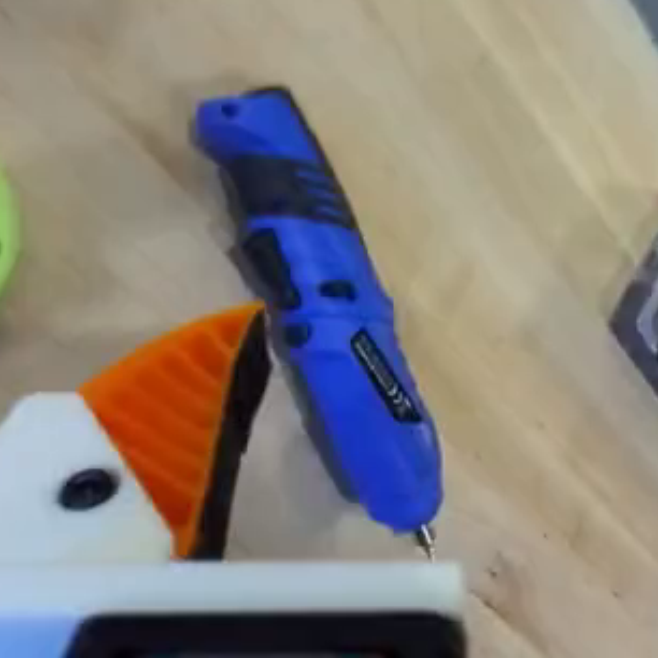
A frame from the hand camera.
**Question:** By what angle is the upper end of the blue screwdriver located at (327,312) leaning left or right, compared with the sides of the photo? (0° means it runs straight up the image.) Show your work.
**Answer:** Ends: upper (243,88); lower (411,536)
Result: Left by 21°.

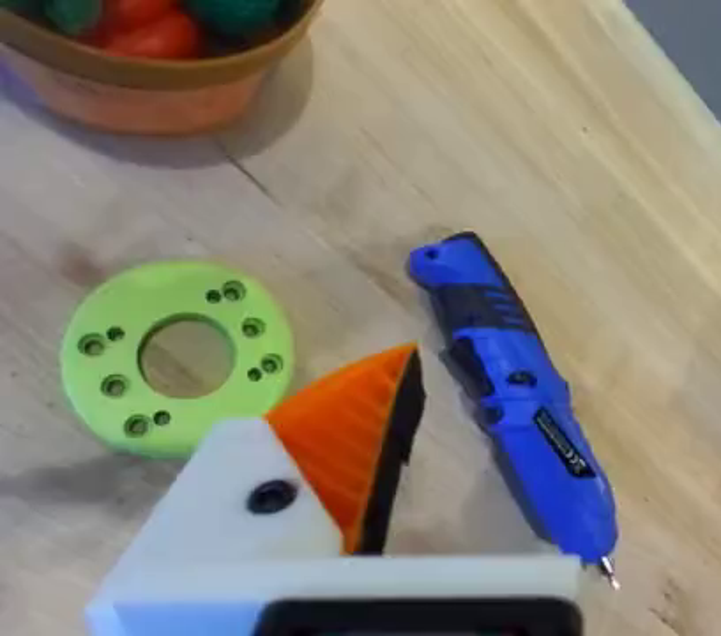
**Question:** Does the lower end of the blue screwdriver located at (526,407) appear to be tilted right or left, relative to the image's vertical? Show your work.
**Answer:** Ends: lower (611,590); upper (446,236)
Result: Right.

